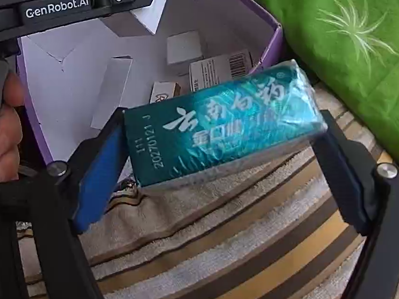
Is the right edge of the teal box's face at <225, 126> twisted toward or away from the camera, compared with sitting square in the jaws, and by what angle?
Toward by 5 degrees
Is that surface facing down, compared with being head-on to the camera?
No
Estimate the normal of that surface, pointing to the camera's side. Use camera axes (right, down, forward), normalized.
x=-0.15, y=-0.20, z=-0.97
